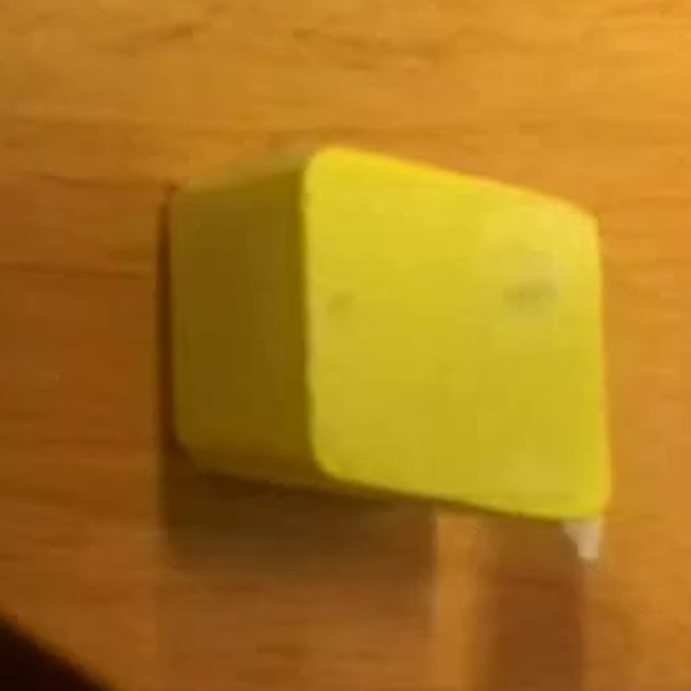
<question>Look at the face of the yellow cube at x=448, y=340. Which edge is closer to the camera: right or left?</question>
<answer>The left edge.</answer>
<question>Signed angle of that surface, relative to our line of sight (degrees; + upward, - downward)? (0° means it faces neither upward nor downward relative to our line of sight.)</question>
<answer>-3</answer>
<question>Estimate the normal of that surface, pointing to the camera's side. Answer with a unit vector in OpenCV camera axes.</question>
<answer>(0.36, 0.04, -0.93)</answer>
